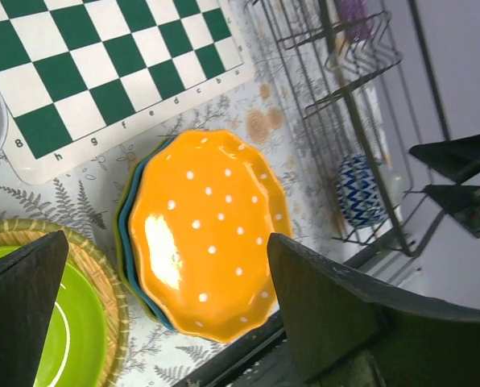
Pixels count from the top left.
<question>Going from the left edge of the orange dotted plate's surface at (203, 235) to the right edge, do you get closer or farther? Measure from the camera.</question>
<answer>Farther</answer>
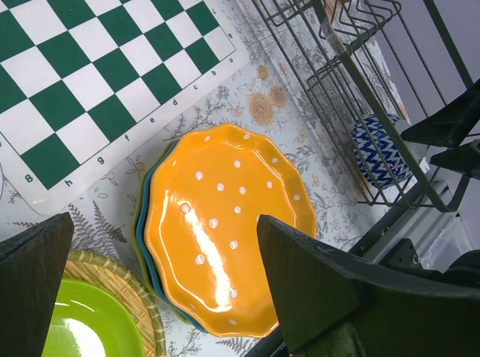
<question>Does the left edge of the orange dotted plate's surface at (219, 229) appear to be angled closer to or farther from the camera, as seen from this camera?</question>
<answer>Closer</answer>
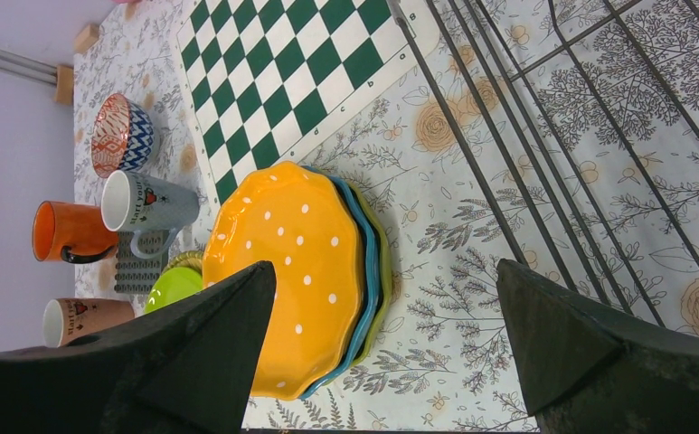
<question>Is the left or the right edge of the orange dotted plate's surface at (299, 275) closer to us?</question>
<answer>Right</answer>
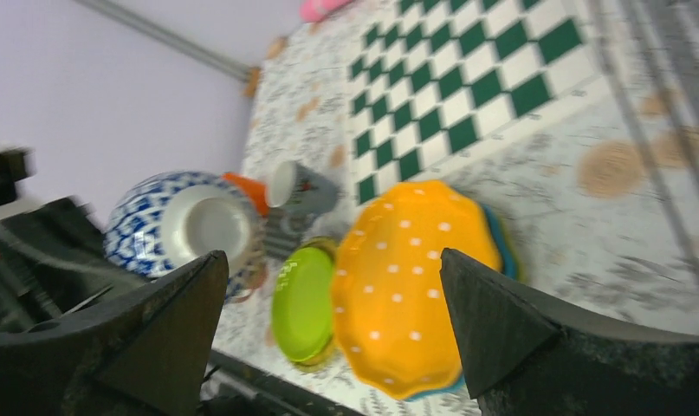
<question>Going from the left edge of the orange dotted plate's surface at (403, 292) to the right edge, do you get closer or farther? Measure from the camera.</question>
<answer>Closer</answer>
